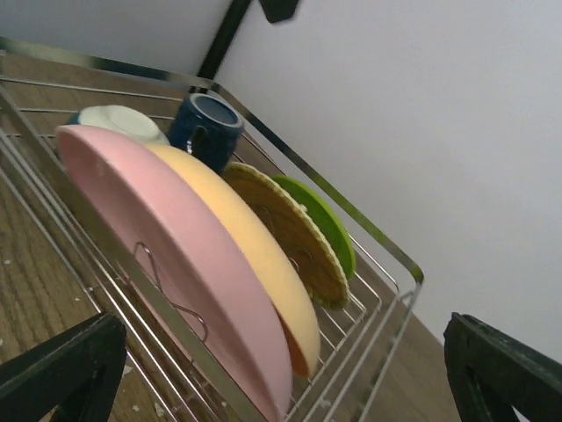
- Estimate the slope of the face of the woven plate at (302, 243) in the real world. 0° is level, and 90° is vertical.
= 57 degrees.
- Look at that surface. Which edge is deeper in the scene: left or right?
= The left edge.
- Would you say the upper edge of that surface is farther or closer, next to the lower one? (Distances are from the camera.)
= Closer.
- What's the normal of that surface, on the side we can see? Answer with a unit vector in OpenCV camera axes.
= (-0.69, 0.56, -0.46)
